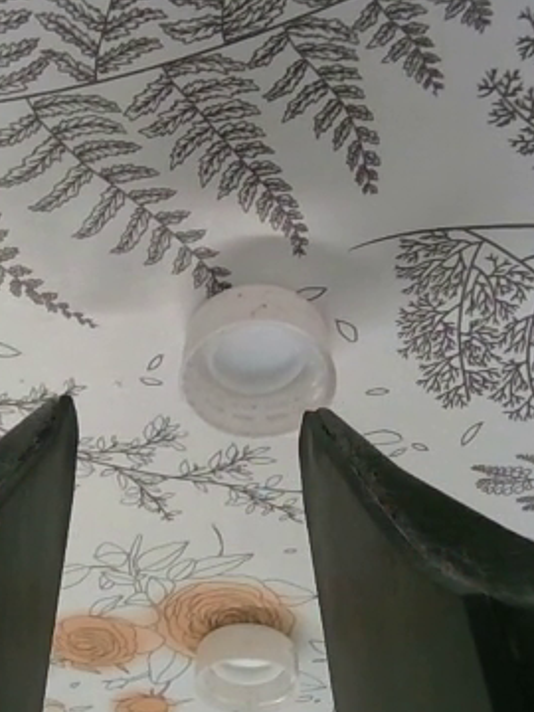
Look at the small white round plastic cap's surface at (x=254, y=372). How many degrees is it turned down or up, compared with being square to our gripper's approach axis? Up by 41°
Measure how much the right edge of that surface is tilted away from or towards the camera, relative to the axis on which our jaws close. Towards by 2°
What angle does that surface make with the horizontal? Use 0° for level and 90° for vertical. 26°
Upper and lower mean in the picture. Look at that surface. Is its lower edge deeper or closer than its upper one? Deeper
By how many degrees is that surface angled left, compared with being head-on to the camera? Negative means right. -2
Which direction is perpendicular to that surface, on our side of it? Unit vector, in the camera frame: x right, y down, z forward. [0.06, 0.19, -0.98]
